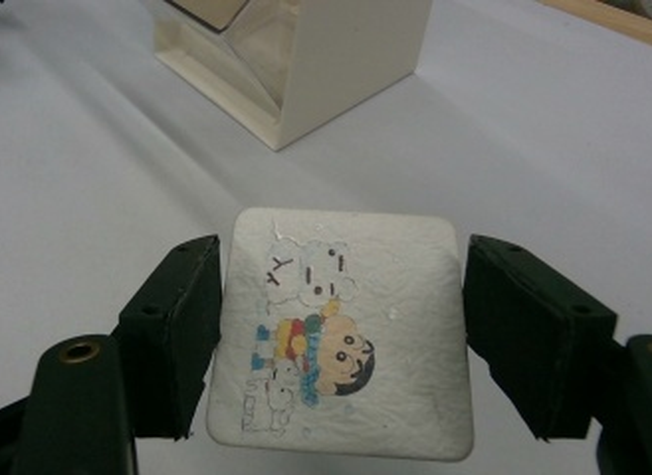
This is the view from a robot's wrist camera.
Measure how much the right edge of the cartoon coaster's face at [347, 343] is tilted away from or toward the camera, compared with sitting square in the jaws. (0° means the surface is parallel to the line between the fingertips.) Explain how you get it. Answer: Normal (right, down, forward): x=0.03, y=-0.44, z=-0.90
Line between the fingertips: x=1.00, y=0.01, z=0.06
Result: 2 deg toward.
